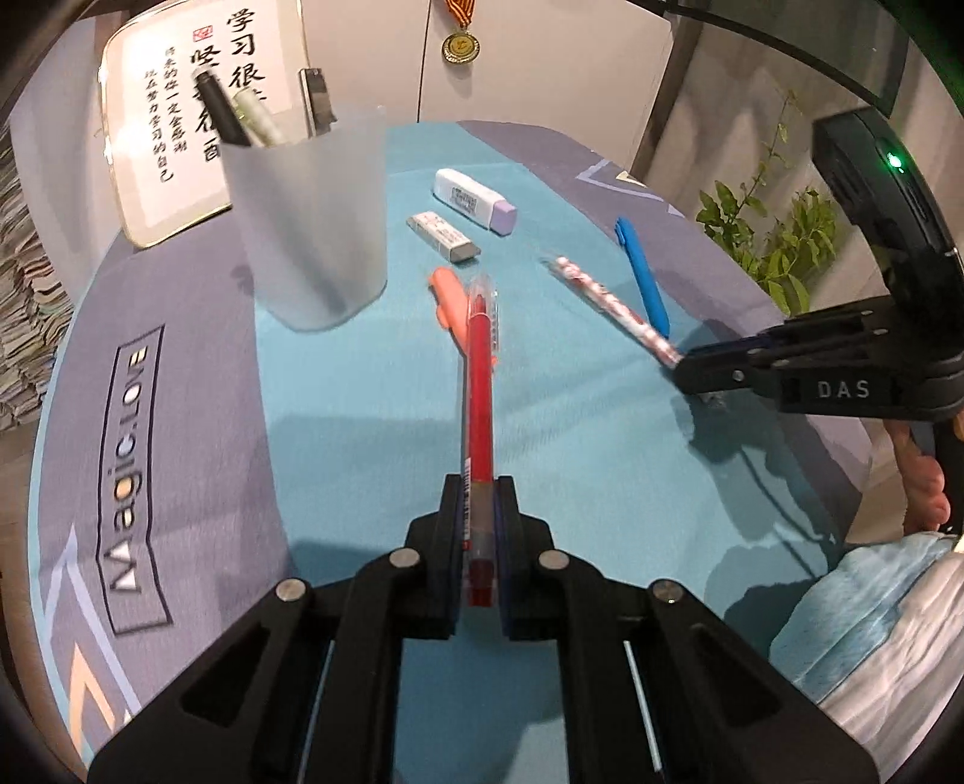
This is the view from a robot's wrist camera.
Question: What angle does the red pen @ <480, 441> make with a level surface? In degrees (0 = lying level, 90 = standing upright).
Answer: 2°

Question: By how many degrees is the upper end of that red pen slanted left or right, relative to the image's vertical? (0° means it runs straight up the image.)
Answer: 0°

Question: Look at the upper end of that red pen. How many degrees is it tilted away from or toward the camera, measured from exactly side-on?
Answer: away from the camera by 32°

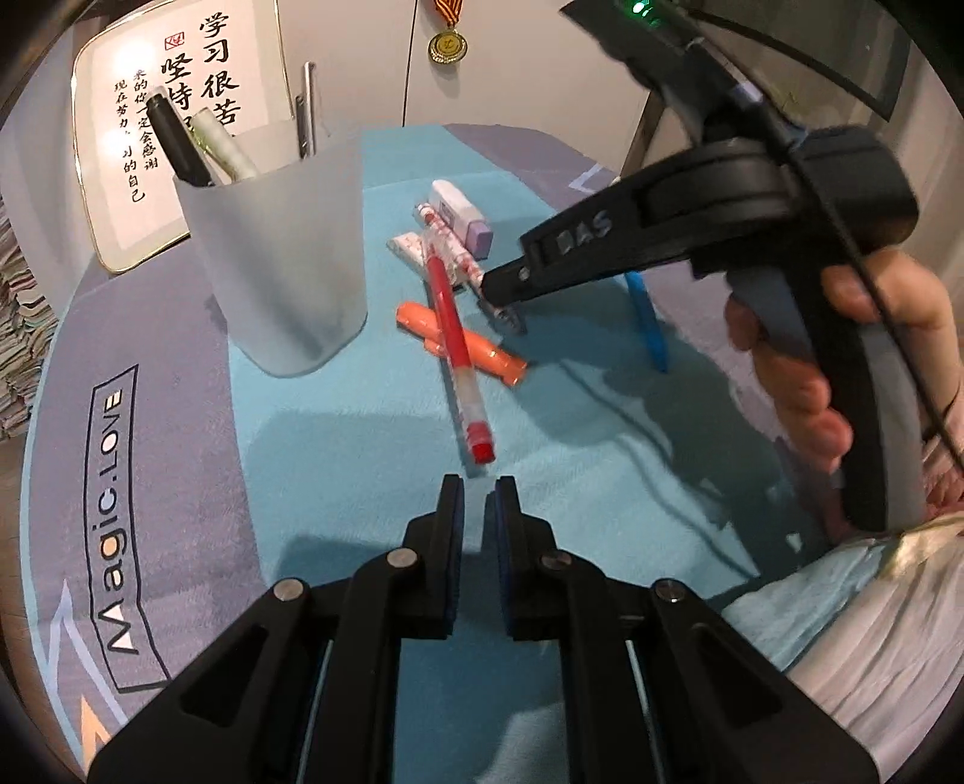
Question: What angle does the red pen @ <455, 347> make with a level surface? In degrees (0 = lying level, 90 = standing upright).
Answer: 2°

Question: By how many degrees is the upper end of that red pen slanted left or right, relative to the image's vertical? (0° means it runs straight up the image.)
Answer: left by 14°

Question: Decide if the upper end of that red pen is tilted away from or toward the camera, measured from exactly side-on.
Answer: away from the camera

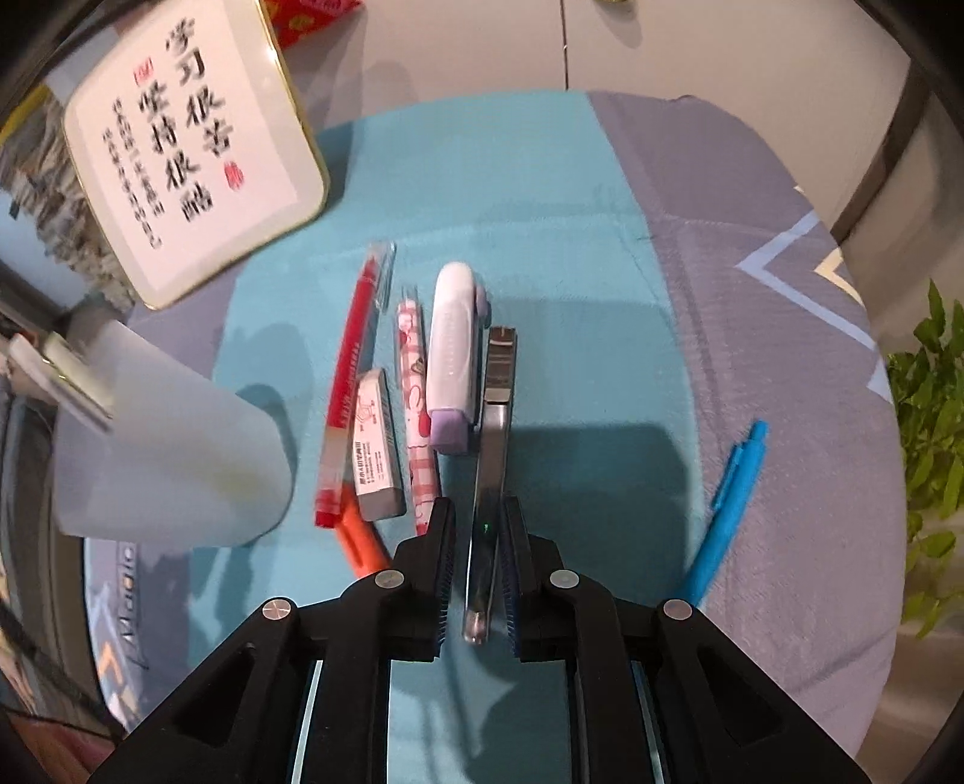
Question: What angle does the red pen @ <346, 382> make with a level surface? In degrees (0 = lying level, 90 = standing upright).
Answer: 5°

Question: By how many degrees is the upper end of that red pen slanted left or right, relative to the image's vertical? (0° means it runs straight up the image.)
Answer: right by 12°

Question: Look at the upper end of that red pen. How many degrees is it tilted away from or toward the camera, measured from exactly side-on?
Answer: away from the camera by 29°

